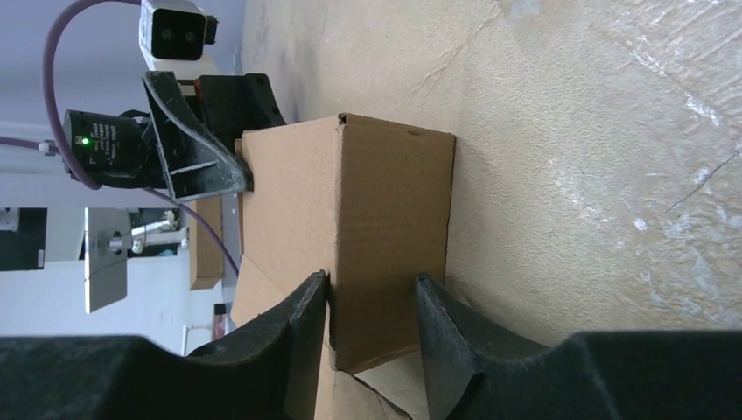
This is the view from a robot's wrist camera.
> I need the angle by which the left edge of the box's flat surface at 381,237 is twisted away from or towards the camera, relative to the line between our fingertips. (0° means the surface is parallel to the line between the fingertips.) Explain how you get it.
Normal (right, down, forward): (0.49, 0.16, -0.86)
Line between the fingertips: (1.00, 0.00, -0.02)
Result: Towards the camera by 30°
